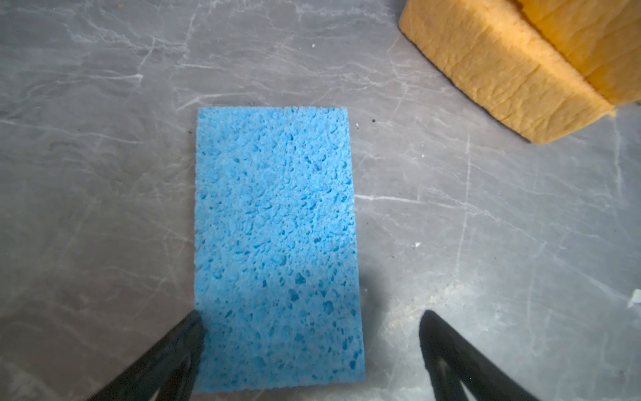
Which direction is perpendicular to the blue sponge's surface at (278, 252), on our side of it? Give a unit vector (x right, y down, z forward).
x=0.09, y=-0.13, z=-0.99

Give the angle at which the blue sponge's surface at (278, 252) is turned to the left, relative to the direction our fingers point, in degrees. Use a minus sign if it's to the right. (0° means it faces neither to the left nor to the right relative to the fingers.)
-3

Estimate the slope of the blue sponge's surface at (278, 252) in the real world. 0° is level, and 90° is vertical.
1 degree.

